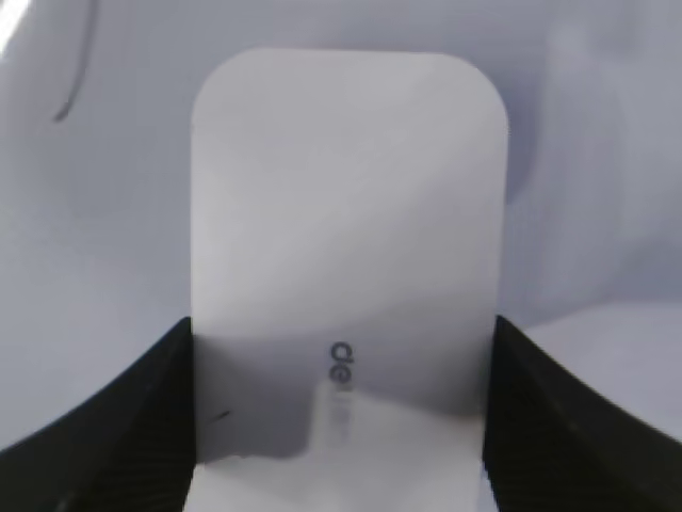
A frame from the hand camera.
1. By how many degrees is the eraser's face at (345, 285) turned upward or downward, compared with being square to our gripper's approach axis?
14° up
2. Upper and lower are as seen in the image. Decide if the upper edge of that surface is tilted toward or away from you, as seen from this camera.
toward
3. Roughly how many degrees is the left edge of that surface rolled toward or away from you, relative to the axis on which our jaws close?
2° away
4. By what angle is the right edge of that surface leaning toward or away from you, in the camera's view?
0°
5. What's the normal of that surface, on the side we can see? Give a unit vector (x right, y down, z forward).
x=-0.01, y=0.22, z=-0.97
